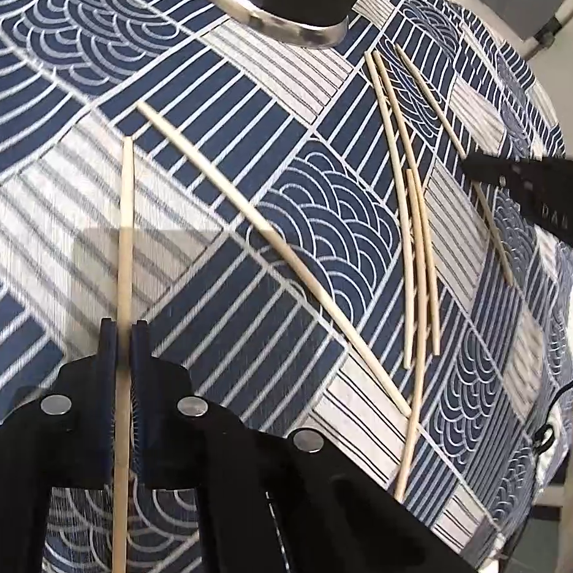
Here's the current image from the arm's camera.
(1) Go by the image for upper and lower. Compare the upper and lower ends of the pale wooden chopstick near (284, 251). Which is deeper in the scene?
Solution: The lower end.
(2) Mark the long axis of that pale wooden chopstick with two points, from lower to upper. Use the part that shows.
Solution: (409, 415) and (138, 101)
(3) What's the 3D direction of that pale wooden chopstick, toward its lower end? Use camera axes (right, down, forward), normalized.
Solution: [0.64, 0.73, 0.24]
